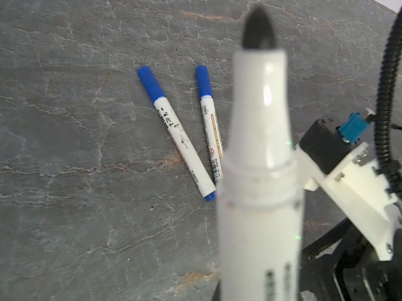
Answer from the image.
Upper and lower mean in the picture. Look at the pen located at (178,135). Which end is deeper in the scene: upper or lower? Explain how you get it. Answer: Ends: lower (213,199); upper (141,66)
Axis, upper to lower (right, down, forward): (0.50, 0.86, -0.15)
Result: upper
